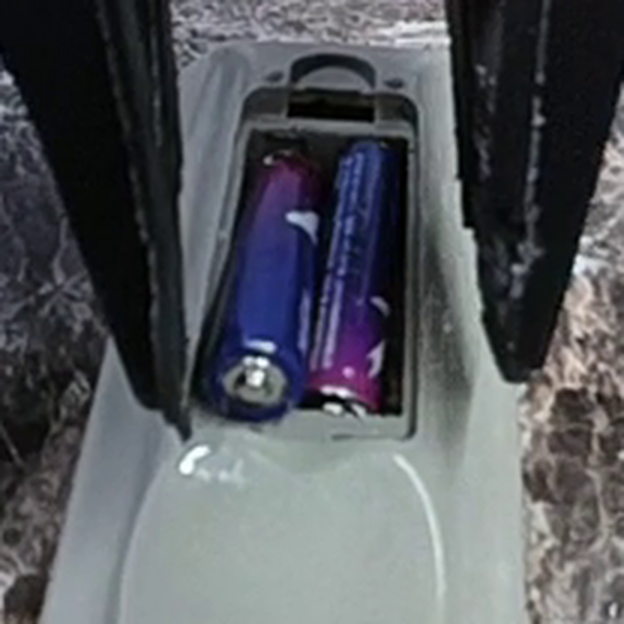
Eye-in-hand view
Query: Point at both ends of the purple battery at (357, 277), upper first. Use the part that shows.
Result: (370, 143) and (342, 410)
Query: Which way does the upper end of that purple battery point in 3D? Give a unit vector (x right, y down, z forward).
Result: x=0.11, y=-0.78, z=0.62
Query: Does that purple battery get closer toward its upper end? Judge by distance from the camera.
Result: No
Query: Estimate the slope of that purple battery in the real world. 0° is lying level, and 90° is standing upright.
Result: 2 deg
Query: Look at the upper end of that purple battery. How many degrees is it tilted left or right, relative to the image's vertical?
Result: 6 deg right
